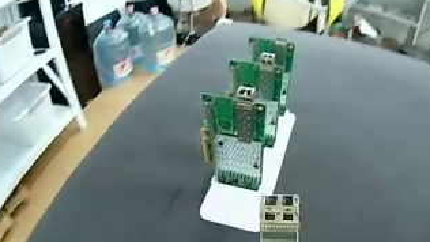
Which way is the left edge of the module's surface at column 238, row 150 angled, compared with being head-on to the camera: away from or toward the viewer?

Away.

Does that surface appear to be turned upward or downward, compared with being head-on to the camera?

Down.

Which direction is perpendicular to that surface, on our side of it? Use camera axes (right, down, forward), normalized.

(-0.33, 0.57, -0.75)

